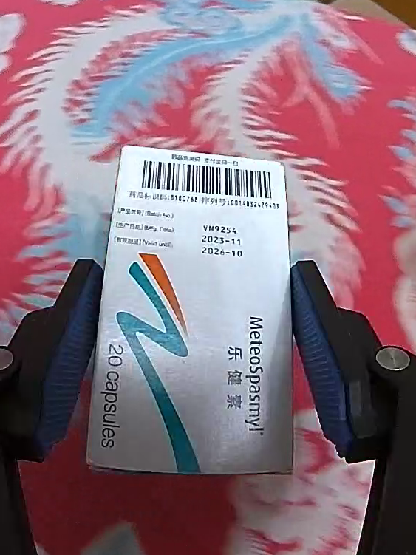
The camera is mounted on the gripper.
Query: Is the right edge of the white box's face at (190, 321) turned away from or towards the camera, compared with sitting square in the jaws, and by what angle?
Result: 6 degrees away.
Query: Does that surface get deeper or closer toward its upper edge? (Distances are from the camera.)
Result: Deeper.
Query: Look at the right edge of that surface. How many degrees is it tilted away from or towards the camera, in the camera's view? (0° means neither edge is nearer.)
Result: 6 degrees away.
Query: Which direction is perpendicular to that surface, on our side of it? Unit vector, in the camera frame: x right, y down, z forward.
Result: [0.14, -0.30, -0.94]
